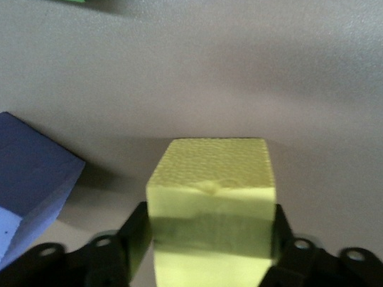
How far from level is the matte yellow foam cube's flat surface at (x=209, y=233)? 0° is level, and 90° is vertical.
2 degrees
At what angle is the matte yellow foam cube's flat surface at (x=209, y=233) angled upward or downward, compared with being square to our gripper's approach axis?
12 degrees downward
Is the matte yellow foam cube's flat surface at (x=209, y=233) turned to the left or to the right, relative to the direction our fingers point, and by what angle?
3 degrees to the left
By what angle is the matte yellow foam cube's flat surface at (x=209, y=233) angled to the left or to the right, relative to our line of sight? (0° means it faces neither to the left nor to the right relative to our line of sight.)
8 degrees to the left
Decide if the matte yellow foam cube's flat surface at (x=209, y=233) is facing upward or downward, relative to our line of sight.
downward
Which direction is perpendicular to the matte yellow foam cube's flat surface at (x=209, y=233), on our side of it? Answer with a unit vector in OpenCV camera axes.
x=-0.17, y=0.37, z=-0.91
